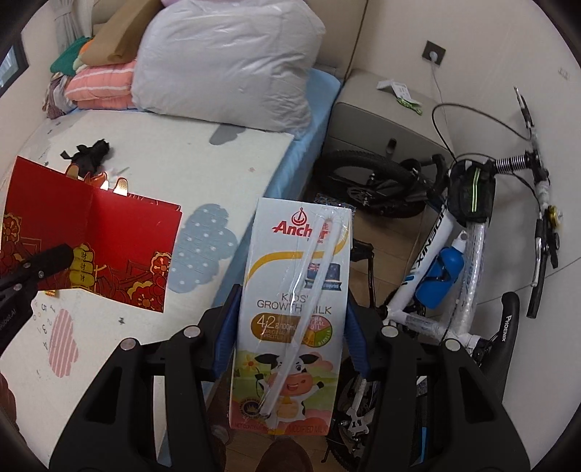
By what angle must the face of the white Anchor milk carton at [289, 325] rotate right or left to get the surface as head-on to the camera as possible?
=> Turn it 4 deg left
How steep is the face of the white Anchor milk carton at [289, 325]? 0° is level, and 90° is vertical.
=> 8 deg
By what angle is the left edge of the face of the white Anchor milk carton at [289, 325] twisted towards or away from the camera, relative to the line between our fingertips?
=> 4 deg towards the camera
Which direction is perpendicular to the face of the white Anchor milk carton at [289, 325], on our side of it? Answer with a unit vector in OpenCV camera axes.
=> (0.07, -0.31, -0.95)
